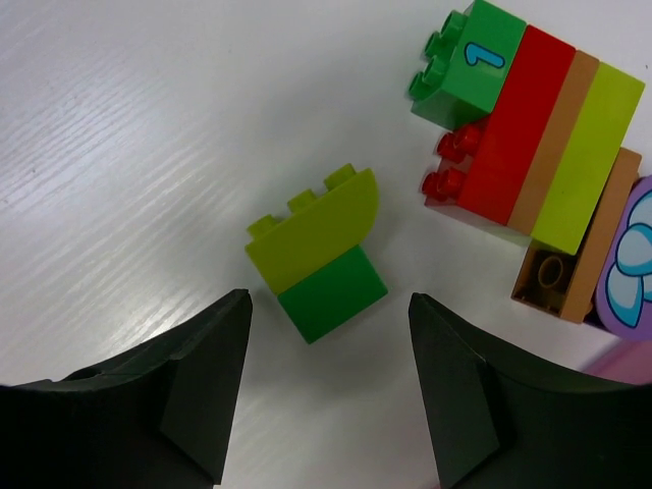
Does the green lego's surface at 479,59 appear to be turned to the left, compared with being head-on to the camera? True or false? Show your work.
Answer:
Normal (right, down, forward): (0.08, 0.09, -0.99)
Result: False
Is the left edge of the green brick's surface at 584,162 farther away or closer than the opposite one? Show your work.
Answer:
Normal (right, down, forward): (0.10, 0.08, -0.99)
Result: Closer
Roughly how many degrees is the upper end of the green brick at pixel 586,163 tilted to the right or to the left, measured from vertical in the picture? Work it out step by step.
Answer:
Ends: upper 626,65; lower 553,248
Result: To the right by 22 degrees
